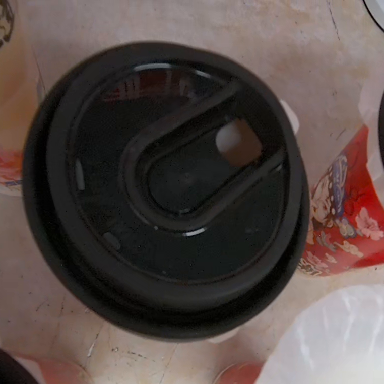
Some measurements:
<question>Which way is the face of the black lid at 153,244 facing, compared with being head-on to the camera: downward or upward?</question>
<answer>Up</answer>
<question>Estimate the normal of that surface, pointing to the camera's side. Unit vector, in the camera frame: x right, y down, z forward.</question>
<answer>(0.14, -0.36, -0.92)</answer>
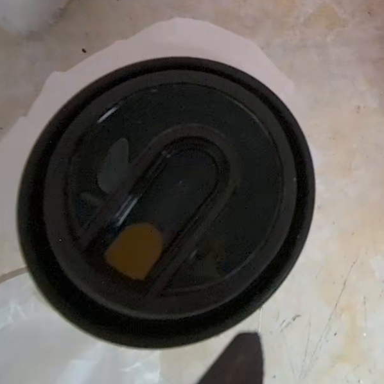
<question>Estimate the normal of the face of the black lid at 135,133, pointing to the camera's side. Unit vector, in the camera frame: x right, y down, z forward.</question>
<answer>(0.01, -0.11, -0.99)</answer>
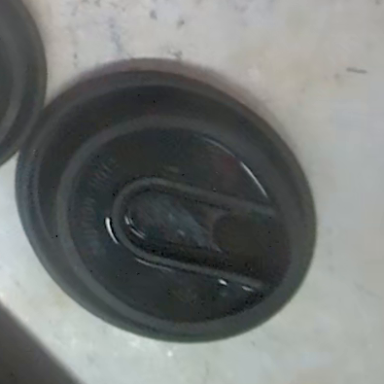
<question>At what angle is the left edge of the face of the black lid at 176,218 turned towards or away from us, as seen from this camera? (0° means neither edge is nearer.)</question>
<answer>18° towards</answer>
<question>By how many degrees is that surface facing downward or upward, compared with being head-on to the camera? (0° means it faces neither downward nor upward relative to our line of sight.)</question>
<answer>20° down</answer>
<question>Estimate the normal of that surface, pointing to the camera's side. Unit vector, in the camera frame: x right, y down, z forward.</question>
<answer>(0.31, 0.30, -0.90)</answer>
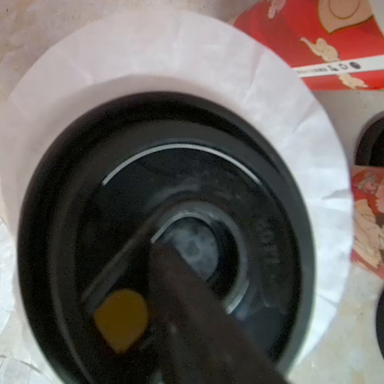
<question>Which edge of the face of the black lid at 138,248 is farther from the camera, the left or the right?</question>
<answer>Right</answer>
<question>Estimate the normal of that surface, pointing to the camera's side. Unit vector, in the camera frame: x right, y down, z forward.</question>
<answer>(0.38, 0.22, -0.90)</answer>
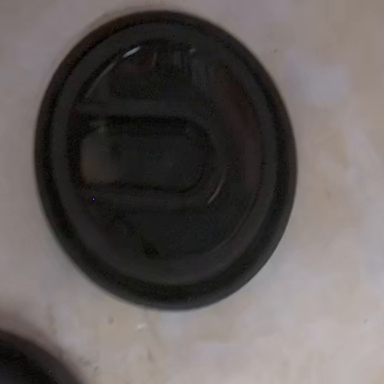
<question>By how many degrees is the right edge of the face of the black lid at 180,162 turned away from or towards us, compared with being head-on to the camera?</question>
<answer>2° towards</answer>
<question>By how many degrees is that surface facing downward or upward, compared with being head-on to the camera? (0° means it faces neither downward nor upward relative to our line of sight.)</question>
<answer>16° up</answer>
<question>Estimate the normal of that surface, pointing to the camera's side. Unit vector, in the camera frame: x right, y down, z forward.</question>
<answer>(-0.01, -0.23, -0.97)</answer>
